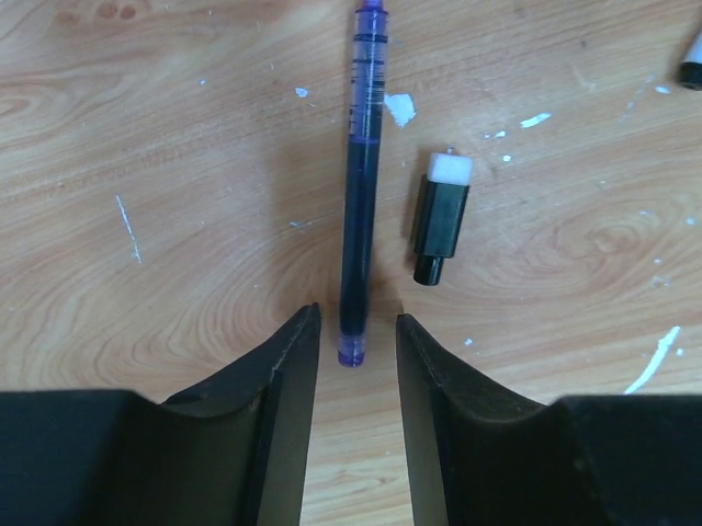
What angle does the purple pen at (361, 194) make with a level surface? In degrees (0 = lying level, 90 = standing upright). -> 0 deg
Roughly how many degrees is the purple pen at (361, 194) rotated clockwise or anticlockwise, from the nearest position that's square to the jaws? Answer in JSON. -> {"direction": "clockwise", "degrees": 3}
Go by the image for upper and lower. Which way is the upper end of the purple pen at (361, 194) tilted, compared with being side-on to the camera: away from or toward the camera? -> toward
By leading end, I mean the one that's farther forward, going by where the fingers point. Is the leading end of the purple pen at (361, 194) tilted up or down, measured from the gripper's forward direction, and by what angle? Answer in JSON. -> {"direction": "up", "degrees": 61}
